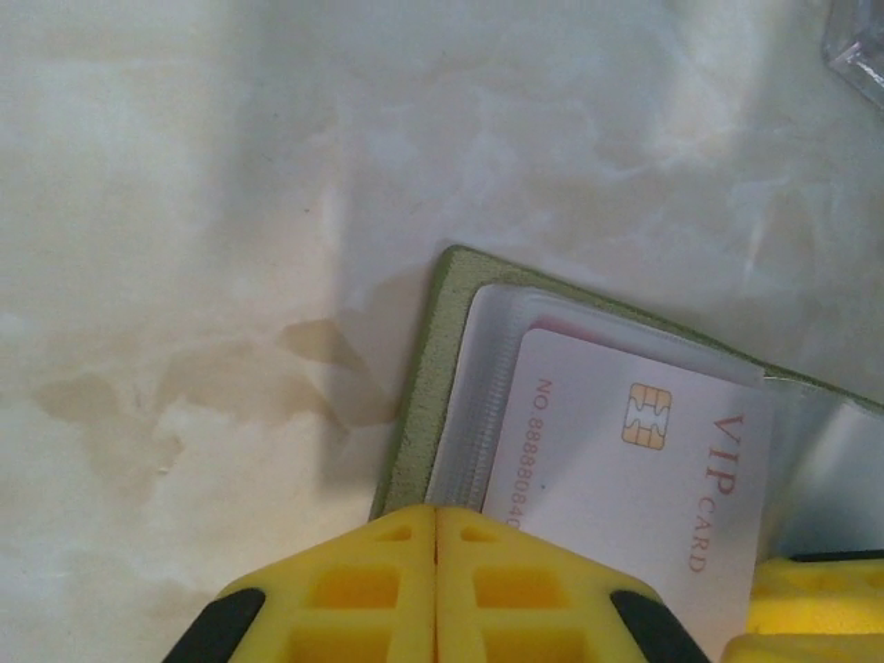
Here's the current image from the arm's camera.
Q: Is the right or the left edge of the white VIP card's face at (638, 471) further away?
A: The right edge.
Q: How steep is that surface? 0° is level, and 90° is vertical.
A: 8 deg.
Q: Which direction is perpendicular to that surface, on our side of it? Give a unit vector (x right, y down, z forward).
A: (0.27, -0.06, -0.96)
